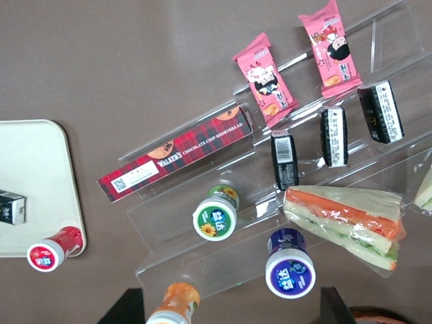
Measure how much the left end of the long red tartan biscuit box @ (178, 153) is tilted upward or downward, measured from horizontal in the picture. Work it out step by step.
Ends: left (104, 192); right (247, 117)
Result: 28° downward.
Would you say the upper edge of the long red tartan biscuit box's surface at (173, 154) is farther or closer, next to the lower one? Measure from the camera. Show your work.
Normal (right, down, forward): (-0.13, 0.24, -0.96)
Result: Closer.
